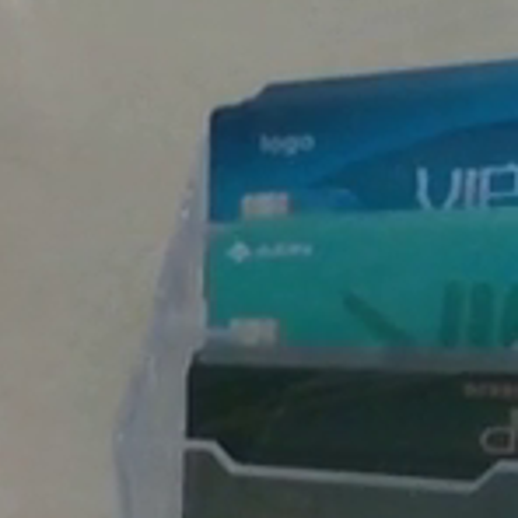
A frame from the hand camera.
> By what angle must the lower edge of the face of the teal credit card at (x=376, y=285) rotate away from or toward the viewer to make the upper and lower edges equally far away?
turn it 1 degree away from the viewer
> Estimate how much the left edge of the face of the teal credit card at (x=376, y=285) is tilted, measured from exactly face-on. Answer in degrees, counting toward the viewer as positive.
-12
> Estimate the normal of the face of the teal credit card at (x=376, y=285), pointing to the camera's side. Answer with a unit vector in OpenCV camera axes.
(-0.26, -0.03, -0.97)
